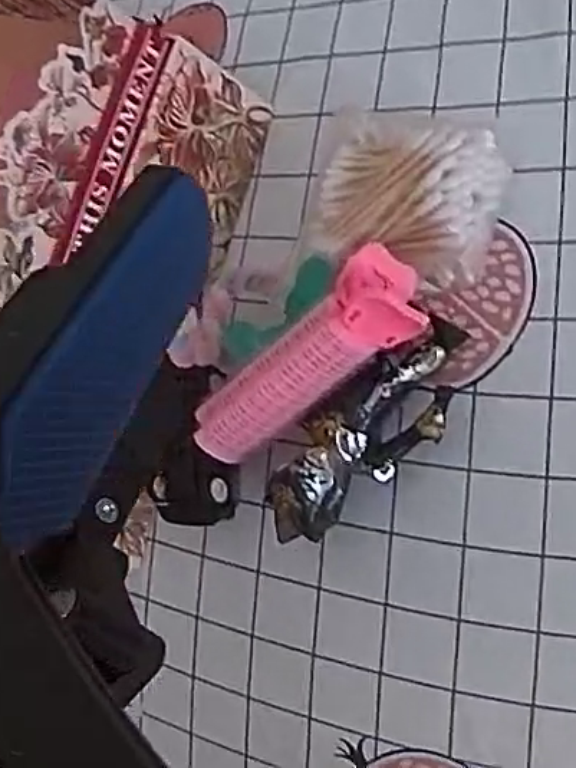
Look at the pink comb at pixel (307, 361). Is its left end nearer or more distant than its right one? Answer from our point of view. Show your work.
Ends: left (205, 453); right (409, 267)
Axis, right to left (right, down, forward): x=-0.65, y=0.61, z=0.45
Result: more distant

